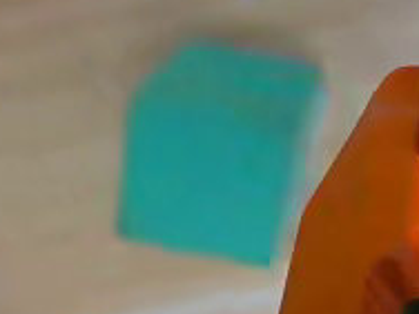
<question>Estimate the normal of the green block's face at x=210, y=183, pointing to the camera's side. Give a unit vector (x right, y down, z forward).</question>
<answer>(-0.27, 0.44, -0.86)</answer>
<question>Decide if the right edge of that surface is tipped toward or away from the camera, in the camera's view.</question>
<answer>Toward the camera</answer>
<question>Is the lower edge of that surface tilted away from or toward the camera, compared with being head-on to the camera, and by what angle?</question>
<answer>29° away from the camera</answer>
